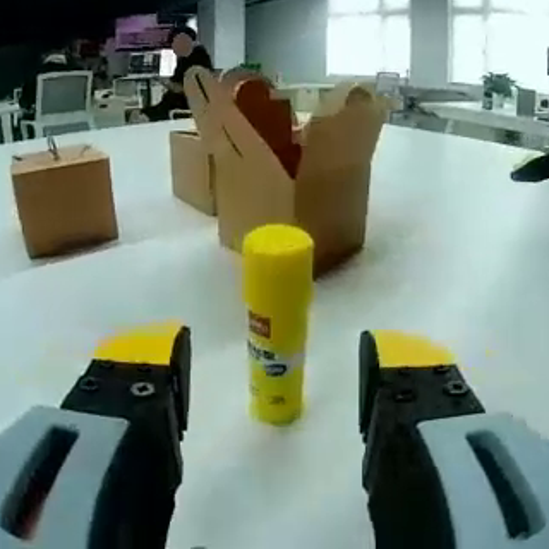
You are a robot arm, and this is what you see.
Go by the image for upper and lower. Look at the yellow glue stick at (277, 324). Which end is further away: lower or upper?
lower
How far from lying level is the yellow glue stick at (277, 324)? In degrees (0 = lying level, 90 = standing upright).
87°
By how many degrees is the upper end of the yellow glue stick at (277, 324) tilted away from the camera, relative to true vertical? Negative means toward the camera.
3
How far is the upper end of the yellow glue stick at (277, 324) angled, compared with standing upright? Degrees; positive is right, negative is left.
-1
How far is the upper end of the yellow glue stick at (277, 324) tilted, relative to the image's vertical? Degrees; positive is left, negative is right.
-1
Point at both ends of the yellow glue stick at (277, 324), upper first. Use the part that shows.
(278, 225) and (276, 422)
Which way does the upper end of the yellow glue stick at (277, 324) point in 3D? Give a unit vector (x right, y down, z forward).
x=0.00, y=-0.88, z=-0.48
